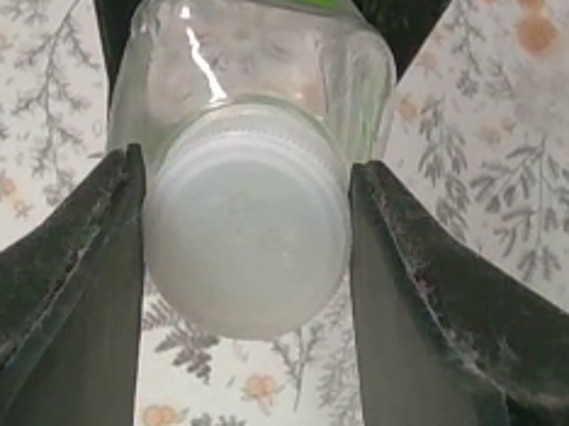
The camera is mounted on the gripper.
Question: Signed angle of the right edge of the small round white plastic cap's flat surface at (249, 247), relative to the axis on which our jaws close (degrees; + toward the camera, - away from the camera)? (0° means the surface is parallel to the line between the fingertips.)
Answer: -1

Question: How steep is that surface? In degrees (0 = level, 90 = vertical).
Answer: 48 degrees

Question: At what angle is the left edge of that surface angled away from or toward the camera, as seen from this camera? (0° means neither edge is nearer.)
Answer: 0 degrees

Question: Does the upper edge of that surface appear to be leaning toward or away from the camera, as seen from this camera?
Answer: Toward the camera

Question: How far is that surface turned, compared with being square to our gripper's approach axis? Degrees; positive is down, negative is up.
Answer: -37

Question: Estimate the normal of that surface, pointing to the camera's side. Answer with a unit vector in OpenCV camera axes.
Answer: (0.03, 0.38, -0.92)

